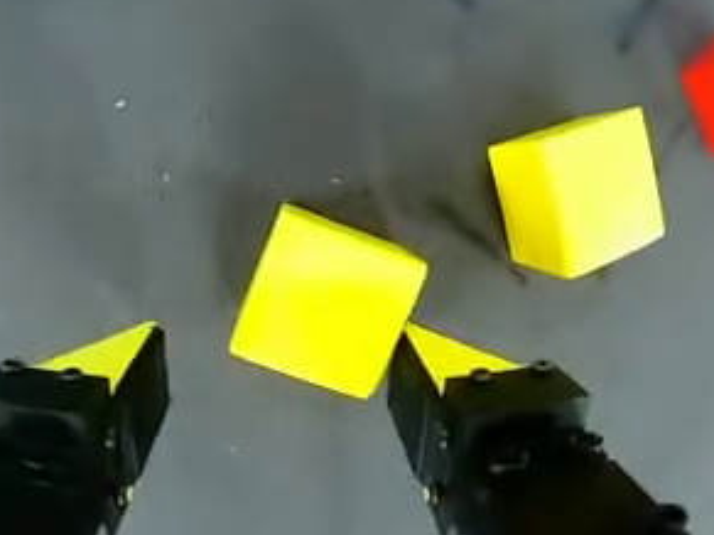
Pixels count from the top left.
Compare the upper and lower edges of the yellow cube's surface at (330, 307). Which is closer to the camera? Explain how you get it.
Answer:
Normal (right, down, forward): [0.10, 0.20, -0.98]
Result: upper
